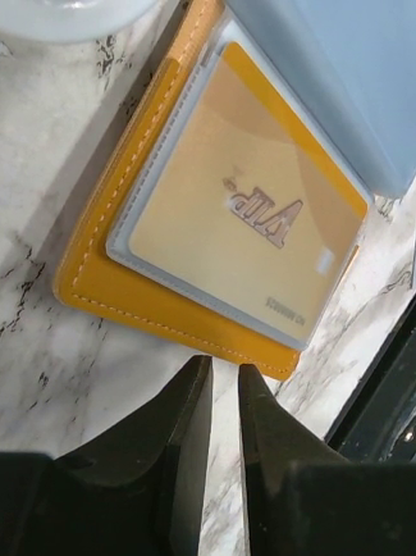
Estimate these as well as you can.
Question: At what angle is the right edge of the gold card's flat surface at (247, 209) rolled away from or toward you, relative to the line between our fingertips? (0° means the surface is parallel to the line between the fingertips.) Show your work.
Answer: Normal (right, down, forward): [0.66, 0.27, -0.70]
Line between the fingertips: [1.00, -0.01, -0.07]
Result: 45 deg away.

